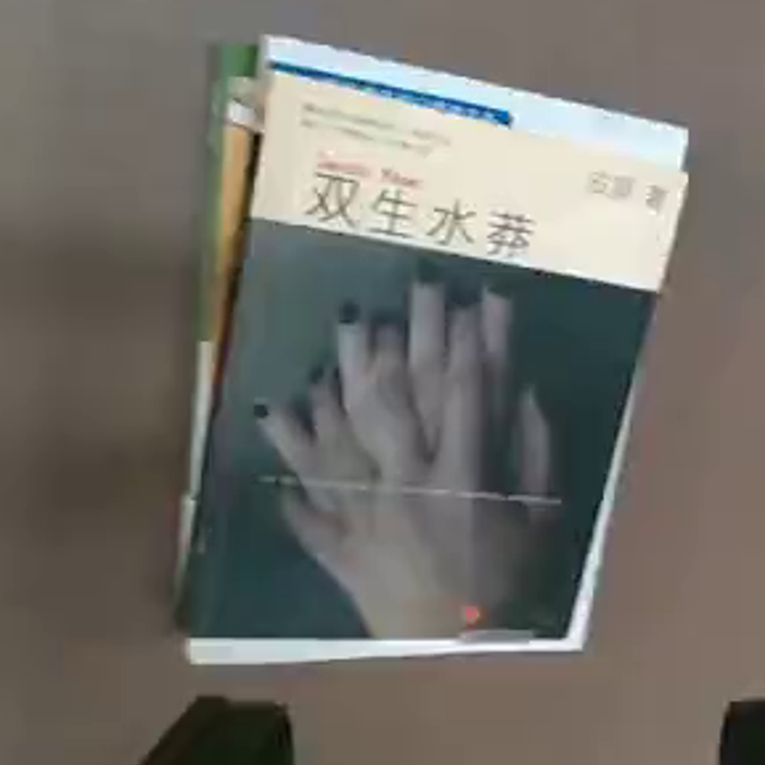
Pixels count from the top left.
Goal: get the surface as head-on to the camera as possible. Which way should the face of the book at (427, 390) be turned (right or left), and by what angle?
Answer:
turn it 15 deg left
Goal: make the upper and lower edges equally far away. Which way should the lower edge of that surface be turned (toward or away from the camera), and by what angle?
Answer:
turn it 17 deg toward the camera
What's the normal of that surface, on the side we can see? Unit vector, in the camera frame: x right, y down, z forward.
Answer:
x=0.21, y=0.27, z=-0.94
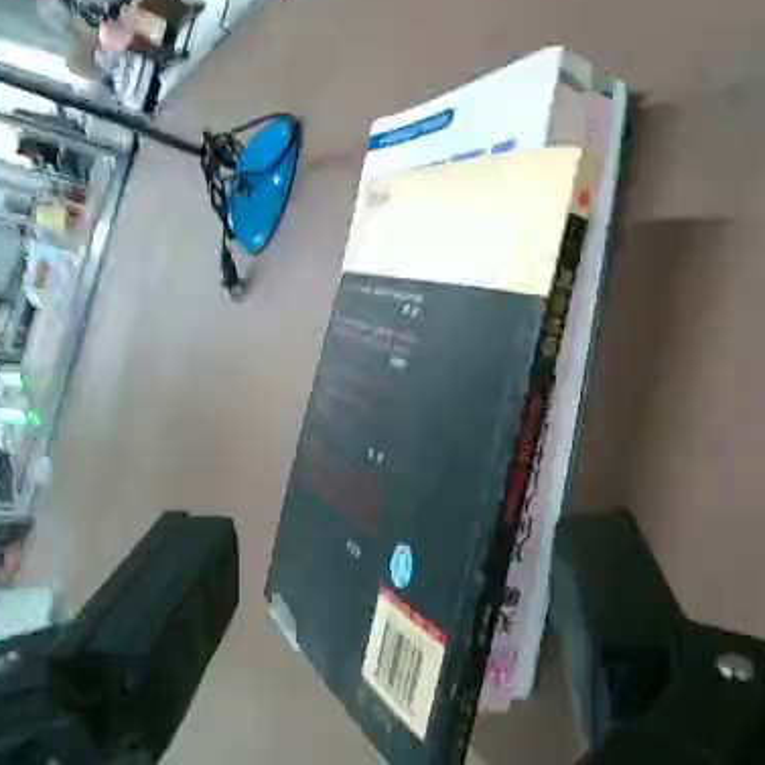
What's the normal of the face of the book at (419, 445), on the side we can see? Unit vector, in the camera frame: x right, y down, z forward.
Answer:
x=-0.87, y=-0.18, z=-0.46
